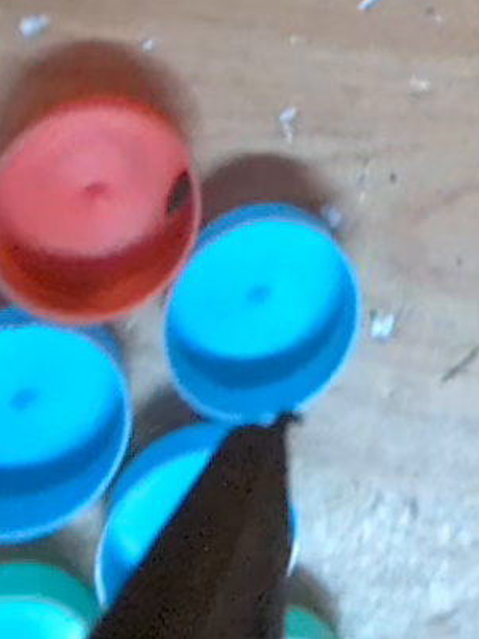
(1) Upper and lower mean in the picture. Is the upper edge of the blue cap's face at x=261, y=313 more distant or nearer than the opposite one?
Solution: Nearer.
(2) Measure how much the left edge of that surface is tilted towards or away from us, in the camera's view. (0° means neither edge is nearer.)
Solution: Towards by 4 deg.
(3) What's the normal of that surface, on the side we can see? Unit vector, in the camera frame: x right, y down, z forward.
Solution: (0.04, 0.53, -0.85)
